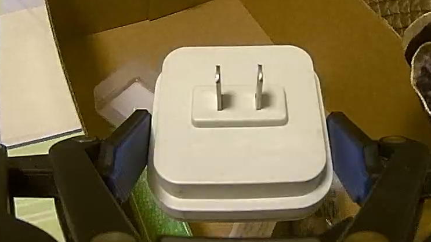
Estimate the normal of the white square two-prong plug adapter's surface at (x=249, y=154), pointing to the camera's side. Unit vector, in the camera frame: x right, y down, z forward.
[-0.03, -0.58, -0.81]

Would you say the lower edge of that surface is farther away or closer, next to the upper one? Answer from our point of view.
closer

